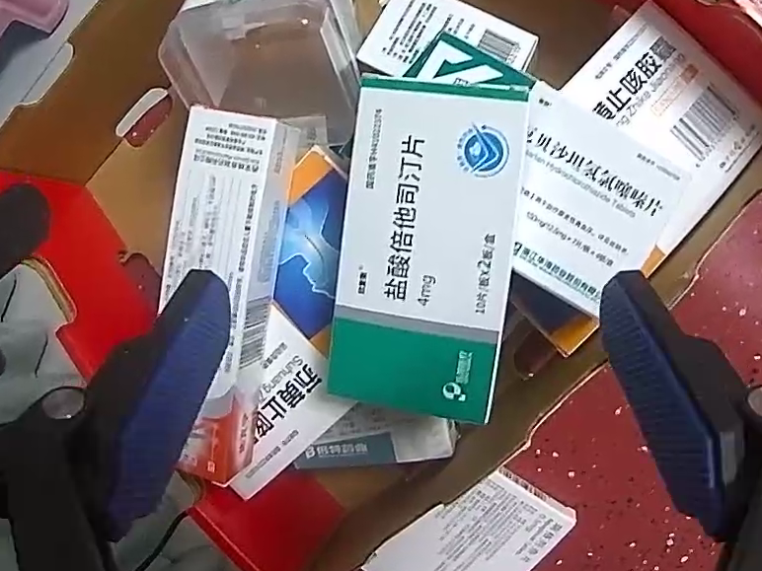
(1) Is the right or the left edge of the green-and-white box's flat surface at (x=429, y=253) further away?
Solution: the left edge
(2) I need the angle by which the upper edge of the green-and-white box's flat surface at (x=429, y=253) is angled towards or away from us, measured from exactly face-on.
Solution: 6° towards us
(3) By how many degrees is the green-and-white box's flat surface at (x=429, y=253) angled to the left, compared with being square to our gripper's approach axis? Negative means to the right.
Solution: 14
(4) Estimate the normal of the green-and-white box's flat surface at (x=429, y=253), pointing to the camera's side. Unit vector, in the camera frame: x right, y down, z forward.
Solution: [-0.28, 0.16, -0.95]
